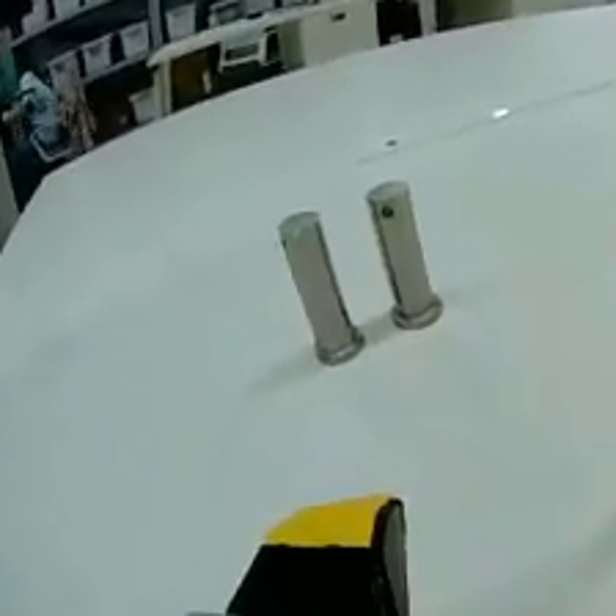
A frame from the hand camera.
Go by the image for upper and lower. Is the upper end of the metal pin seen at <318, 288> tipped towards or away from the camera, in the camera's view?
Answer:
towards
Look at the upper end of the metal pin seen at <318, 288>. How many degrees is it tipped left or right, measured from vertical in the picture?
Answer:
left by 18°
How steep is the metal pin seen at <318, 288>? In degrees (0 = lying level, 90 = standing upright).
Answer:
88°
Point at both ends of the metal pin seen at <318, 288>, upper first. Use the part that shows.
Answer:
<296, 214> and <343, 361>
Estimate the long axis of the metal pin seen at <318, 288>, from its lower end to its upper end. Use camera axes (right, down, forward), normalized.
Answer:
(-0.31, -0.83, -0.47)
